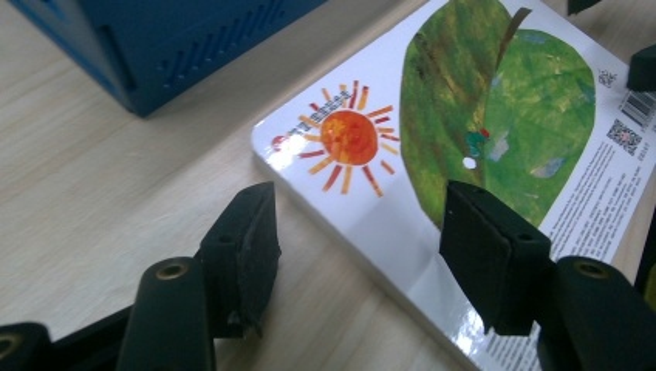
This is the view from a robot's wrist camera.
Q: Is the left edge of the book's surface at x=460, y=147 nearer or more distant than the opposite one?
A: nearer
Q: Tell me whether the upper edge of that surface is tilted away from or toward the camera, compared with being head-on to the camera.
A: away
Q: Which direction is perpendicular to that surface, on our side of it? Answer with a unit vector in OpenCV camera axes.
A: (0.18, -0.36, -0.92)
